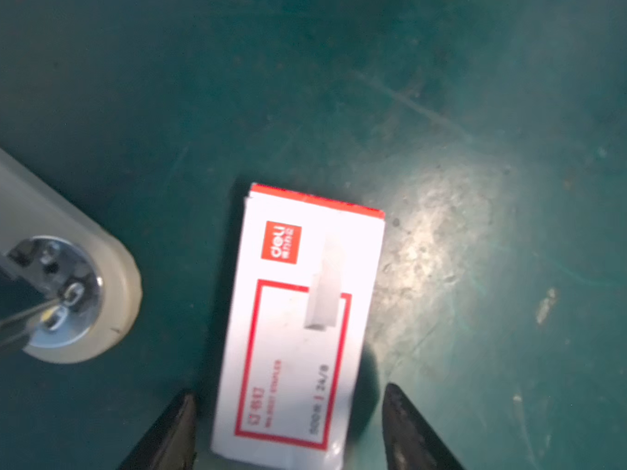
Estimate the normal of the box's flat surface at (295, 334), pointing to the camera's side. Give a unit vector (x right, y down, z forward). x=0.14, y=0.11, z=-0.98
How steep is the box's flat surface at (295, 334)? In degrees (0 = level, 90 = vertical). 2°.
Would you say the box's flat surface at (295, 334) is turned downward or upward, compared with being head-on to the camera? Down.
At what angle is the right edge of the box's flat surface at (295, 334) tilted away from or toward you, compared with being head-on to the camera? 5° away.
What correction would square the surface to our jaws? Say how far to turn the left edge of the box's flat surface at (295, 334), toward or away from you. Turn it 3° away from me.
